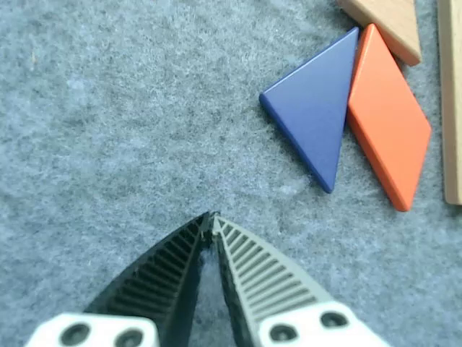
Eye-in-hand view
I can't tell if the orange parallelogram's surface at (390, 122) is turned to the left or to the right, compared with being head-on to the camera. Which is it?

Right

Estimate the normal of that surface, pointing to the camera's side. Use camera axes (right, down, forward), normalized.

x=0.07, y=-0.03, z=-1.00

